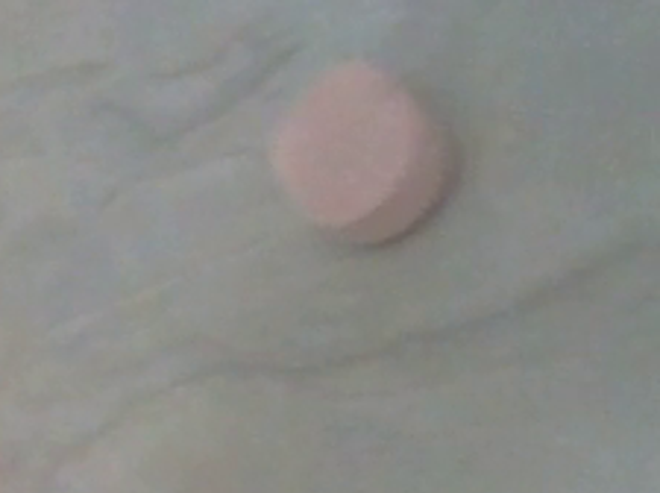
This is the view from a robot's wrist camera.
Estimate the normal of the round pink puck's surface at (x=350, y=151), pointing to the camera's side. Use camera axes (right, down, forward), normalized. (-0.56, -0.31, -0.77)
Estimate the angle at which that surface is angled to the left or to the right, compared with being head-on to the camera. to the left by 36 degrees
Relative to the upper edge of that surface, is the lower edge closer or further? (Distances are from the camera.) closer
